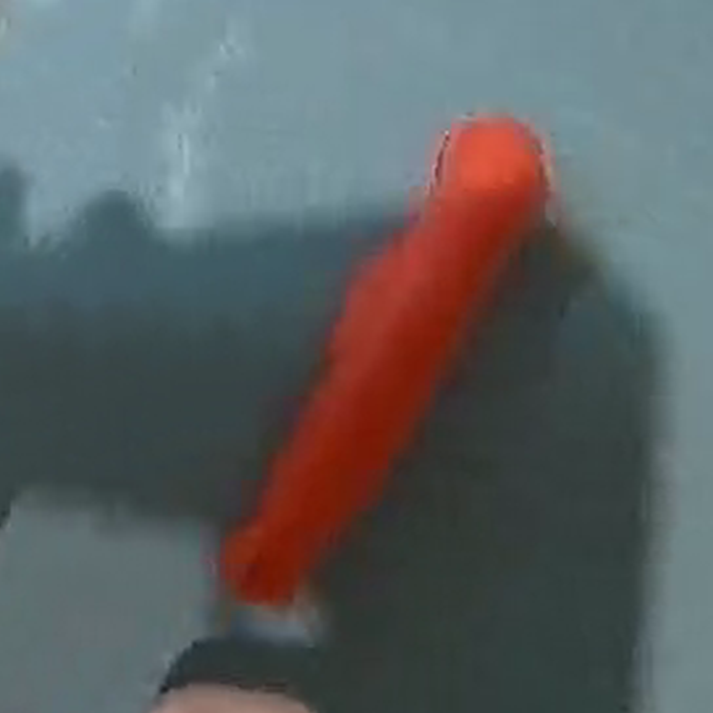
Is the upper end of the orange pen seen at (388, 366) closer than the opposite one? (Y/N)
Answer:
N
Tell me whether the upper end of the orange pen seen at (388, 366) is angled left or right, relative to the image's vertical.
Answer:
right
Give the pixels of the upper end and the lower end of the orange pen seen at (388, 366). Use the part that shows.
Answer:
(517, 122) and (243, 602)
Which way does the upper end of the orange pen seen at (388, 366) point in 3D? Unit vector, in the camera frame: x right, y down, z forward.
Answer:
(0.51, -0.85, 0.13)
